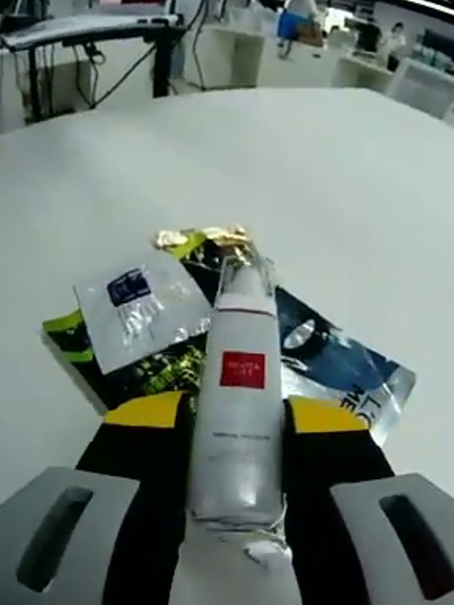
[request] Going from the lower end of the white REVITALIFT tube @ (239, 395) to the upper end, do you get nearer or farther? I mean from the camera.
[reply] Farther
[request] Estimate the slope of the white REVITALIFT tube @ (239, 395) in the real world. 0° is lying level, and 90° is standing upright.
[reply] 6 degrees
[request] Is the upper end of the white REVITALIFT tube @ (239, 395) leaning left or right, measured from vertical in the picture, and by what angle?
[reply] Right by 3 degrees
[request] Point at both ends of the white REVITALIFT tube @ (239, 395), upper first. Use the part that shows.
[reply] (247, 256) and (231, 531)
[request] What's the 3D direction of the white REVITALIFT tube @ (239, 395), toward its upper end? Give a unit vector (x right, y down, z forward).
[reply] x=0.08, y=-0.68, z=0.73
